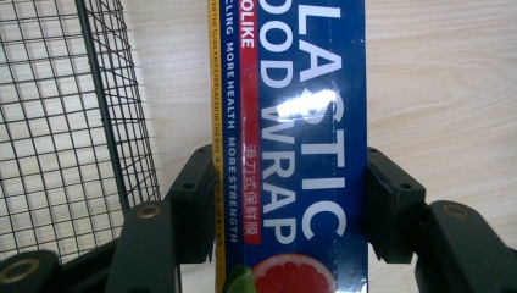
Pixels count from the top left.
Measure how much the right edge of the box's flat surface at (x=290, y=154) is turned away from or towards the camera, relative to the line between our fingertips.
Away from the camera by 8°.
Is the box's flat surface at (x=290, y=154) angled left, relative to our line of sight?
Nope.
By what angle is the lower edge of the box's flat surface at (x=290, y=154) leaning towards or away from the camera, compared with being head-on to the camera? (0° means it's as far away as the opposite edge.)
Towards the camera by 1°.
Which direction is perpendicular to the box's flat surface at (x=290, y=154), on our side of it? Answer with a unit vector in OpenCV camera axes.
(0.14, -0.04, -0.99)
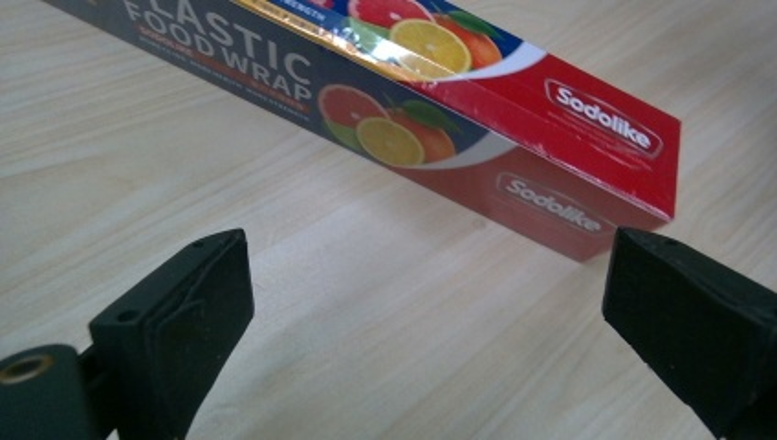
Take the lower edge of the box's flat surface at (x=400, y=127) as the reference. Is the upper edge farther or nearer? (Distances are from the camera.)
Nearer.
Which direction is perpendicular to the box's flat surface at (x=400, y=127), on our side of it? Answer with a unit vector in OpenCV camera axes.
(-0.38, 0.78, -0.50)
